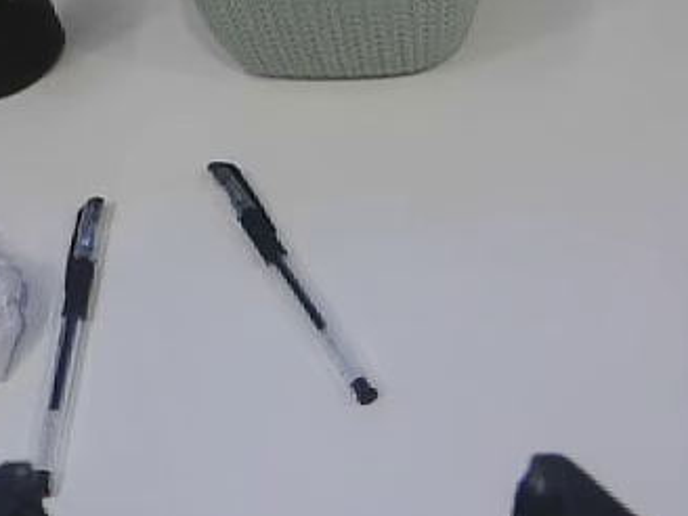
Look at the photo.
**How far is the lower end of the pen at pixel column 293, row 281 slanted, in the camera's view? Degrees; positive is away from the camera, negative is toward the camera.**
-33

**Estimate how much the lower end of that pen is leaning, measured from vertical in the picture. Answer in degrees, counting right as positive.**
32

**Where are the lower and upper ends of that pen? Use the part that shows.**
column 369, row 404 and column 217, row 159

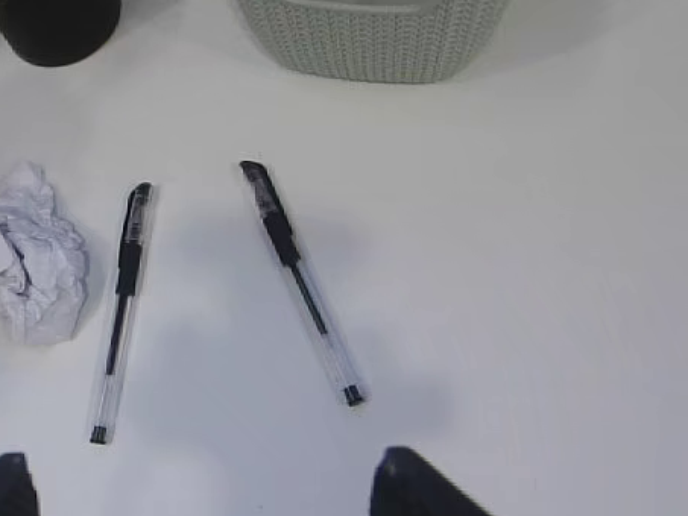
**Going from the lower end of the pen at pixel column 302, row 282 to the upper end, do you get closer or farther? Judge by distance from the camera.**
Farther

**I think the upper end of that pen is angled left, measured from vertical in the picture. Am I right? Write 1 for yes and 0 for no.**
1

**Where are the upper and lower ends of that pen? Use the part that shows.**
column 249, row 159 and column 356, row 405

